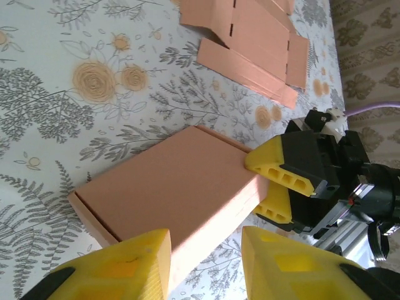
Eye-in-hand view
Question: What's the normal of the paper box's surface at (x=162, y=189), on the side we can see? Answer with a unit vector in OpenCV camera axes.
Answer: [-0.04, -0.82, -0.58]

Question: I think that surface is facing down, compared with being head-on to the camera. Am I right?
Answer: no

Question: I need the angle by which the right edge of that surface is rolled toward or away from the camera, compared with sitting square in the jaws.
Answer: 1 degree toward

